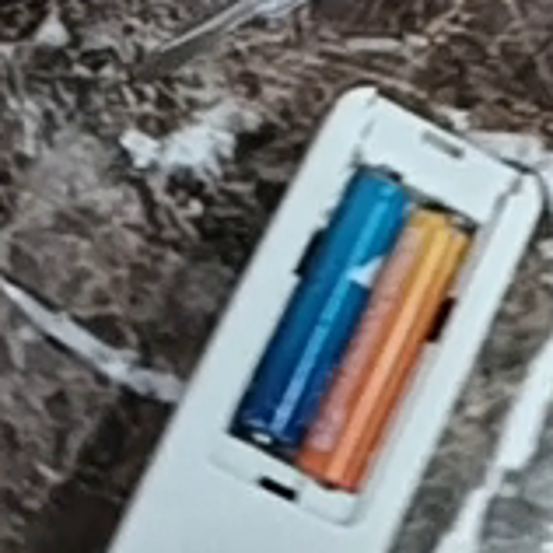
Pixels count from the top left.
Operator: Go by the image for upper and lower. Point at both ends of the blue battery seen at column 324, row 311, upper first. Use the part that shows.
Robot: column 389, row 178 and column 261, row 444
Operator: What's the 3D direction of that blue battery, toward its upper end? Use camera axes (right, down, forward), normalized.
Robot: [0.43, -0.88, 0.21]
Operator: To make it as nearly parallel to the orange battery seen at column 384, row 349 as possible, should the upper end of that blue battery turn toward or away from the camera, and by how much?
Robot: 0°
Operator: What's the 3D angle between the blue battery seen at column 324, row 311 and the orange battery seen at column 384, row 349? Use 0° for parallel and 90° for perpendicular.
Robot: 0°
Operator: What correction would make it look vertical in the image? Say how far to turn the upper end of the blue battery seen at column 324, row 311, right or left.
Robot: turn it 26° left
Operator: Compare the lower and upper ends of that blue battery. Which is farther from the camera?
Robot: upper
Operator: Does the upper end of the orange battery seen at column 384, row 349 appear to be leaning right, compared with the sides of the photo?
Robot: yes
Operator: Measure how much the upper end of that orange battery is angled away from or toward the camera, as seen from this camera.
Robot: 11° away
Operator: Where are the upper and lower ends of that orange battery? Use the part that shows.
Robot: column 445, row 216 and column 323, row 483
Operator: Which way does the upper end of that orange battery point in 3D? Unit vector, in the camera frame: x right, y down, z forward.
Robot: [0.43, -0.88, 0.21]
